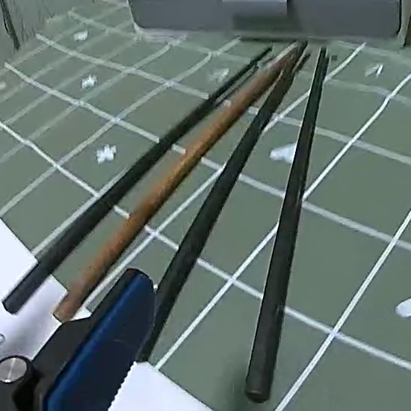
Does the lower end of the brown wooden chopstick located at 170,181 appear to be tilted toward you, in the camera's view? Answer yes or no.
yes
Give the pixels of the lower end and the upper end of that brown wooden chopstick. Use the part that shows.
58,320 and 293,47
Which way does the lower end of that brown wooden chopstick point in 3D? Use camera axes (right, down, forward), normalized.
x=-0.54, y=0.69, z=-0.49
